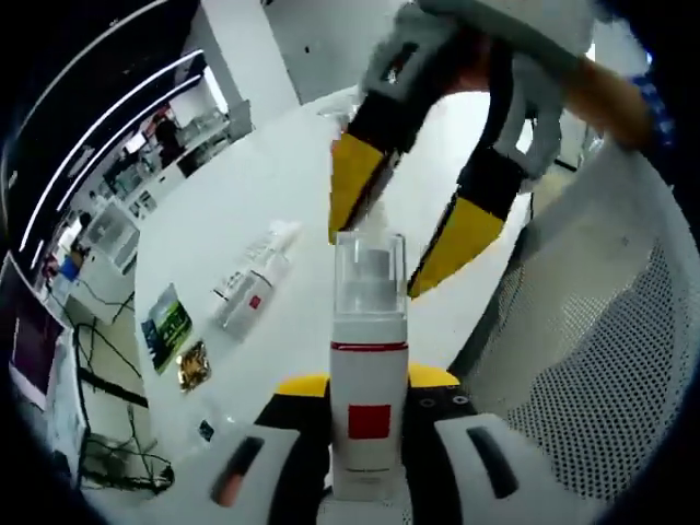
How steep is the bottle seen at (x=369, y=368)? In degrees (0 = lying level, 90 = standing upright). 28 deg
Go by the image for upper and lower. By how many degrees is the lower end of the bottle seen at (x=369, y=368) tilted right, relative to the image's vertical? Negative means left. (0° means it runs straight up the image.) -2
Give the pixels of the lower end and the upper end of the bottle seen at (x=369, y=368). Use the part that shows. (x=361, y=500) and (x=371, y=232)
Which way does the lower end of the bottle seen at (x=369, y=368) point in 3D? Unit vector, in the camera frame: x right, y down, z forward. (-0.02, 0.99, -0.16)
